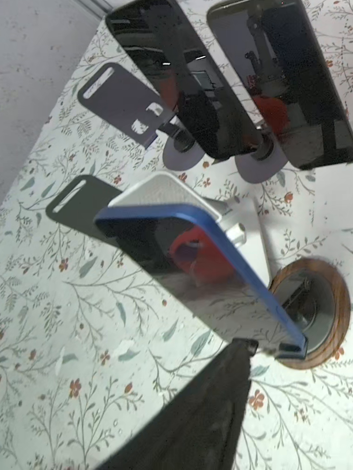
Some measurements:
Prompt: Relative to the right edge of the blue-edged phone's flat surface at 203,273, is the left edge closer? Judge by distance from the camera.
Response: nope

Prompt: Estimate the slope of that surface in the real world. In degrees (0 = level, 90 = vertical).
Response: 64°

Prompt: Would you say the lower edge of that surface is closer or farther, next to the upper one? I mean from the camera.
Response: farther

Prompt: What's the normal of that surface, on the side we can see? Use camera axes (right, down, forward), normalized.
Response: (-0.48, 0.76, -0.44)

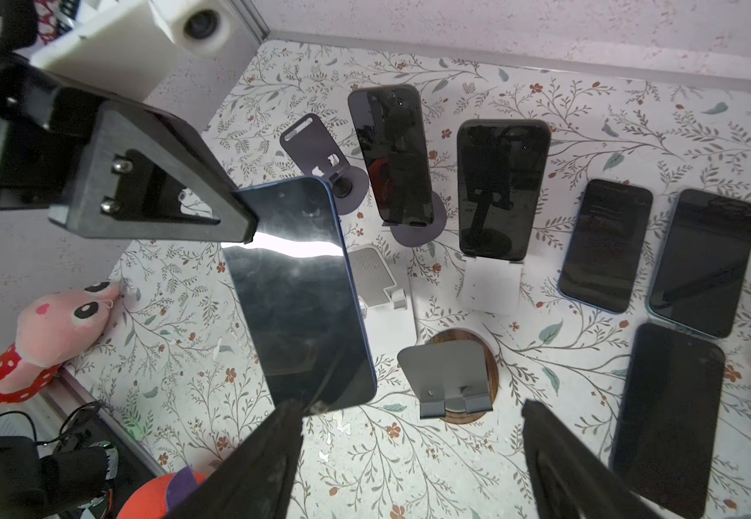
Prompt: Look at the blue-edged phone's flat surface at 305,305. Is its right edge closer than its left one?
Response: yep

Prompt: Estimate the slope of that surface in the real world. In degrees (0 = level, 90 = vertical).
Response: 35°

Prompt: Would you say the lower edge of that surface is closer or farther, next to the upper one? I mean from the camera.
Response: farther

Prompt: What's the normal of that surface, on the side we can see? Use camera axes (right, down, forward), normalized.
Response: (-0.13, 0.24, -0.96)

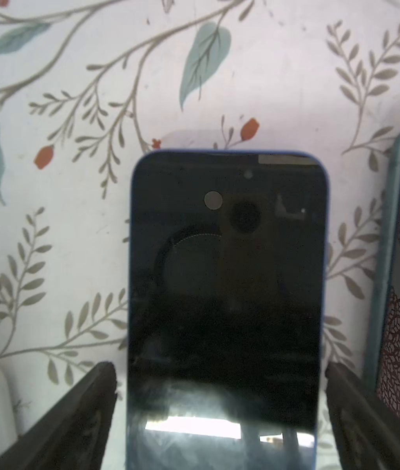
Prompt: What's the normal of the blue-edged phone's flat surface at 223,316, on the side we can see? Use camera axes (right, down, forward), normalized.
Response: (-0.17, 0.06, -0.98)

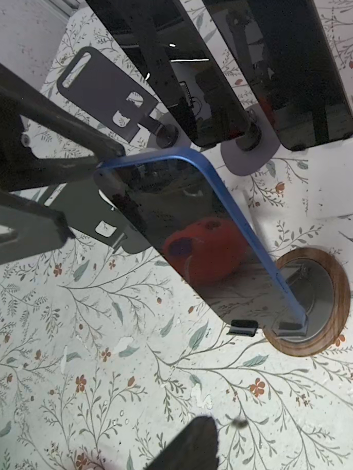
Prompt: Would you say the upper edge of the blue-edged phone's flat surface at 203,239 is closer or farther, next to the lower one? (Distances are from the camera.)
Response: closer

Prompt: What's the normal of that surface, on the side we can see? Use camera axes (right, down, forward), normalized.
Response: (-0.45, 0.73, -0.51)

